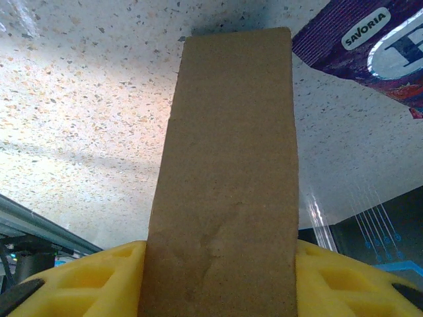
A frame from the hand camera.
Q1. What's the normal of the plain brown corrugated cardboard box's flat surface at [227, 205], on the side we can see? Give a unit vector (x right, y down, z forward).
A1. x=-0.20, y=-0.37, z=-0.91

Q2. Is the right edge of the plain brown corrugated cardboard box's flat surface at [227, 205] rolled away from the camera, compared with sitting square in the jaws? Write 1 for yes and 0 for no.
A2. 0

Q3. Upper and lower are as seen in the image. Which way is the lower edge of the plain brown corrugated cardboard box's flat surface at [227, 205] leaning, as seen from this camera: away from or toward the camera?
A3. Toward

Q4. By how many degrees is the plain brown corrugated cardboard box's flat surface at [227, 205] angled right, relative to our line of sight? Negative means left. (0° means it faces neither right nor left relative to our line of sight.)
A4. -8

